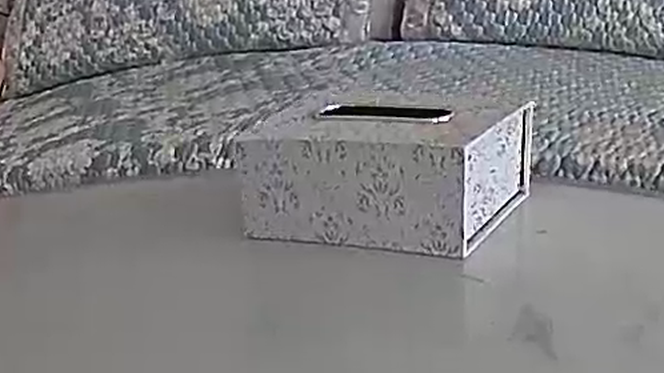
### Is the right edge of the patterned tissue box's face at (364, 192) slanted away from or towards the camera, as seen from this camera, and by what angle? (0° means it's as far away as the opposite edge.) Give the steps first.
Normal (right, down, forward): (-0.51, 0.35, -0.79)
Result: Towards the camera by 31°

